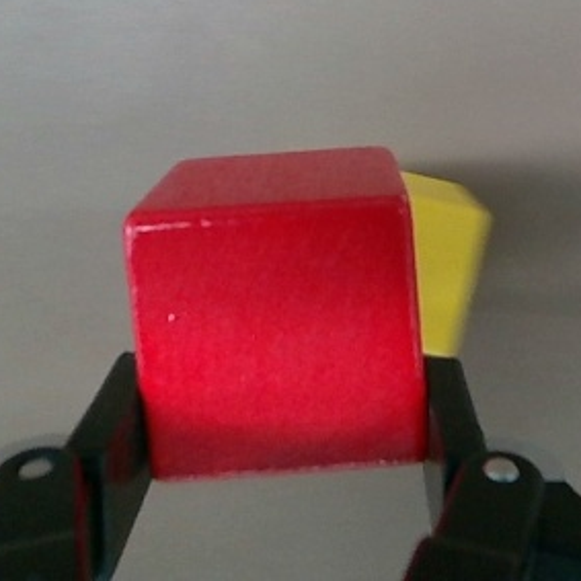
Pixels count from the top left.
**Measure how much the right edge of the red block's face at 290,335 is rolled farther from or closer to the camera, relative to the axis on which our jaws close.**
farther by 1°

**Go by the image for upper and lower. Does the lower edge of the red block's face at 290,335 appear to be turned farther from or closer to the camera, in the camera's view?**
farther

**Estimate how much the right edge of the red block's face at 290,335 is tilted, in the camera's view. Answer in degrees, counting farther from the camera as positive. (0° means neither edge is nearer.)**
-3

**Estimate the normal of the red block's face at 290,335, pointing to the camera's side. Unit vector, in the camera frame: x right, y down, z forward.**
x=-0.05, y=0.32, z=-0.95

